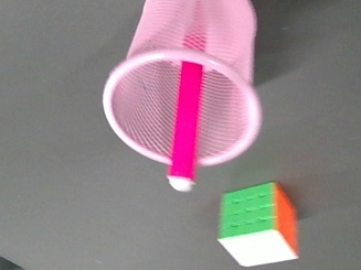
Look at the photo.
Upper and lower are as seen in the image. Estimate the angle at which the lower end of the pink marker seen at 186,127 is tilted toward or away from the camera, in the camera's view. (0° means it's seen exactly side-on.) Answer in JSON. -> {"direction": "toward", "degrees": 5}
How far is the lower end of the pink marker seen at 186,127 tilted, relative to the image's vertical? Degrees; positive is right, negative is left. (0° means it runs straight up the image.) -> -5
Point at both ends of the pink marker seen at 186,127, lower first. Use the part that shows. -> 180,191 and 192,63
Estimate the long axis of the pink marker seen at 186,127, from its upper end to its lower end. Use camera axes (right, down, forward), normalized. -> [-0.09, 0.99, -0.07]
